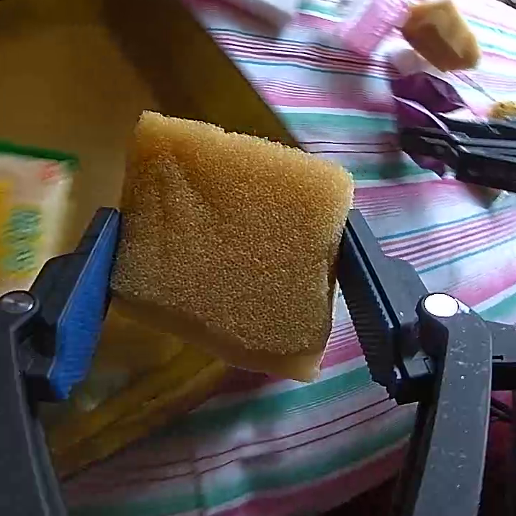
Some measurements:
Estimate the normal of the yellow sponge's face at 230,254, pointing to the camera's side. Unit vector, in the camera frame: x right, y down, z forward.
x=0.01, y=-0.09, z=-1.00
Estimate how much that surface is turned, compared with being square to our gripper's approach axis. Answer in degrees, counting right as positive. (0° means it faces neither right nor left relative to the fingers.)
-5
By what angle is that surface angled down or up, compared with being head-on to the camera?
6 degrees up
